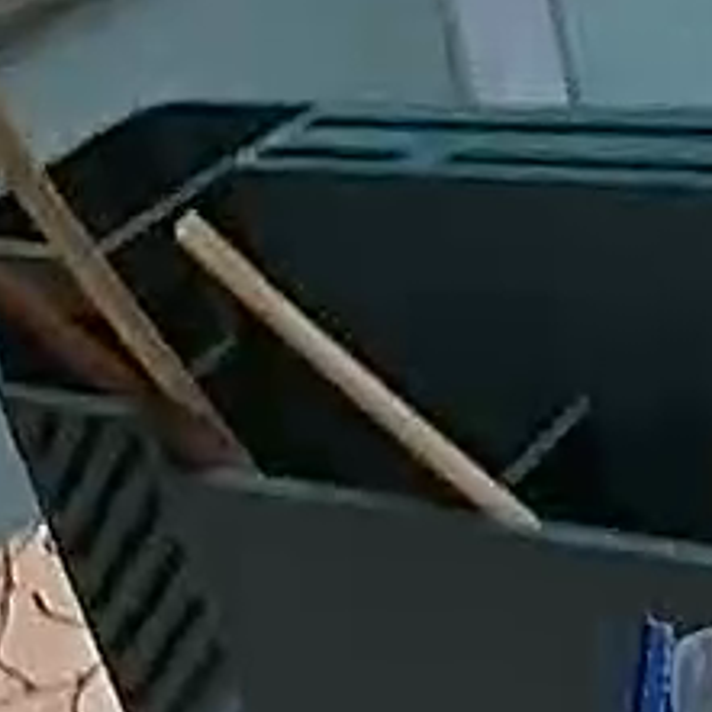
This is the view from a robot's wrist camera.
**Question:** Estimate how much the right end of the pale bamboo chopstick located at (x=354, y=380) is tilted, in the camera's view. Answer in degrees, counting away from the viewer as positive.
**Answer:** 9

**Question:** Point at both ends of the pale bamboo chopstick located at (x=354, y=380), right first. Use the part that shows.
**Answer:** (x=533, y=538) and (x=178, y=220)

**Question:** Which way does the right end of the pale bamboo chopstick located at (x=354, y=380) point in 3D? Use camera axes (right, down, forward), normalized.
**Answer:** [0.74, 0.66, 0.14]

